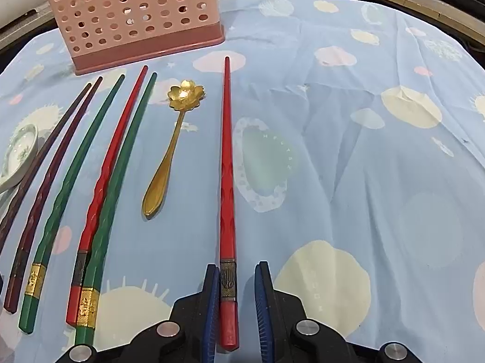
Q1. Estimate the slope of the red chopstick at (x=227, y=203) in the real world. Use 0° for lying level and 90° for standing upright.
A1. 2 deg

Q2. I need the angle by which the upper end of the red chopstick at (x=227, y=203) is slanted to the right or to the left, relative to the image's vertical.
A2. 0 deg

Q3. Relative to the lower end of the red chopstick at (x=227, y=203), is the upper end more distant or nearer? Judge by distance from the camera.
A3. More distant

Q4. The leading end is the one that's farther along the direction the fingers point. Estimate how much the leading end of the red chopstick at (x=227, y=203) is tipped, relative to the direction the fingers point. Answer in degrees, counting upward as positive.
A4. 39

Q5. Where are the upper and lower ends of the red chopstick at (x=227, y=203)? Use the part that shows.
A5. (x=226, y=56) and (x=229, y=351)

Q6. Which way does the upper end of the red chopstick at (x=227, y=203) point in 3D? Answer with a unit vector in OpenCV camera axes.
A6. (-0.04, -0.76, 0.65)

